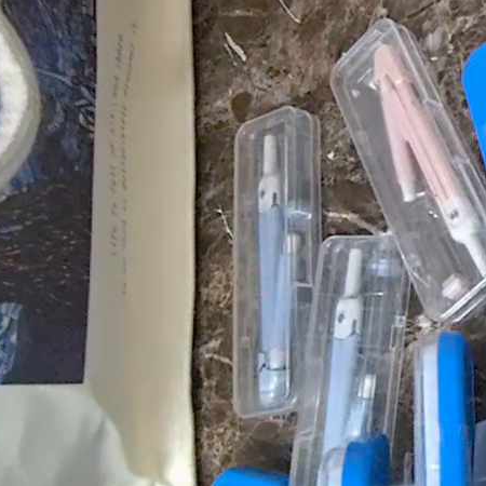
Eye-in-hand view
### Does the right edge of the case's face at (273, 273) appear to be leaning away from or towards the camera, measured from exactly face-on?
towards

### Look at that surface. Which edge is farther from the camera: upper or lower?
upper

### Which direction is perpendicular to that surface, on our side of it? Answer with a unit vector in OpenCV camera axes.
(-0.72, -0.16, -0.67)

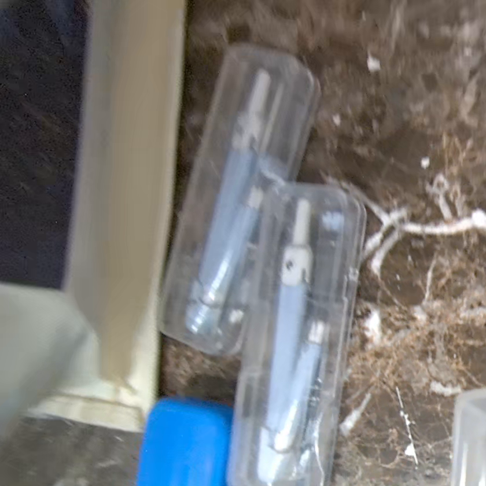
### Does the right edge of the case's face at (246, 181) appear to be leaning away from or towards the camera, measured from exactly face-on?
towards

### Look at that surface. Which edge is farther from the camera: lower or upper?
upper

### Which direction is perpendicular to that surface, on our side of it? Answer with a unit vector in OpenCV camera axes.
(-0.67, -0.18, -0.72)

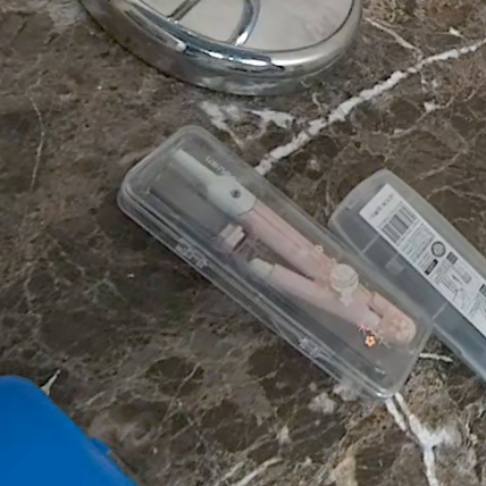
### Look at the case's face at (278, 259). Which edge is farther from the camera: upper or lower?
upper

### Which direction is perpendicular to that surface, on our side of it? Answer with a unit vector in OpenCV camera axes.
(0.30, -0.48, -0.82)

